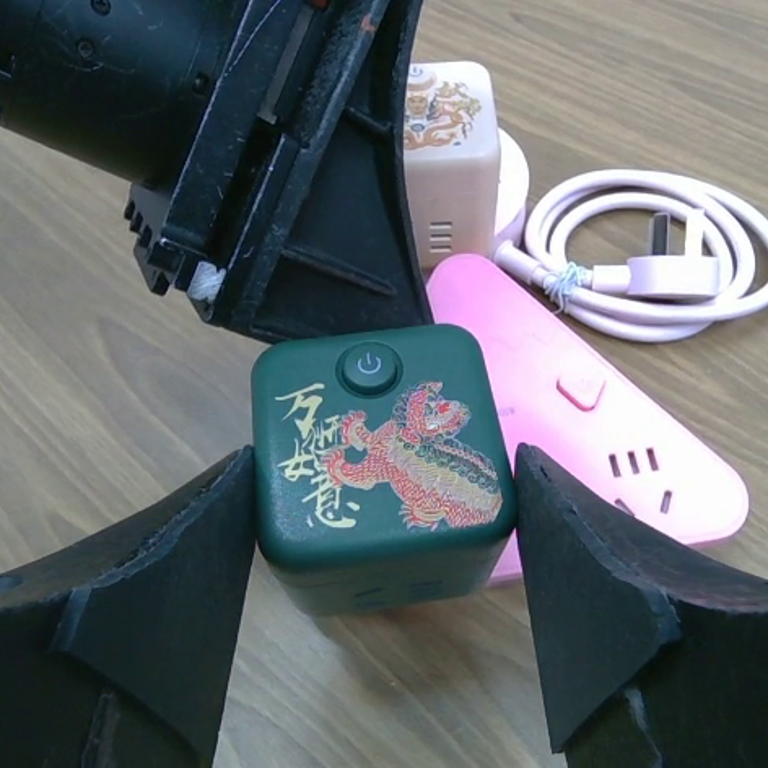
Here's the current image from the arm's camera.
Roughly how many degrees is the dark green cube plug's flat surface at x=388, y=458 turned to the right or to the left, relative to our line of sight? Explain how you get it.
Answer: Normal (right, down, forward): x=-0.01, y=-0.45, z=-0.89
Result: 0°
